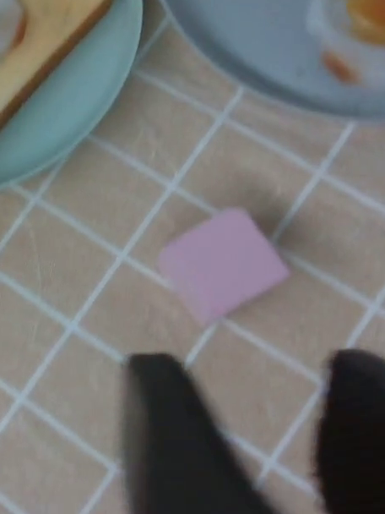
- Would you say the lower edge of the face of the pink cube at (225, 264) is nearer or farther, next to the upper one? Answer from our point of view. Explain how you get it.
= Normal (right, down, forward): (0.12, -0.22, -0.97)
Result: nearer
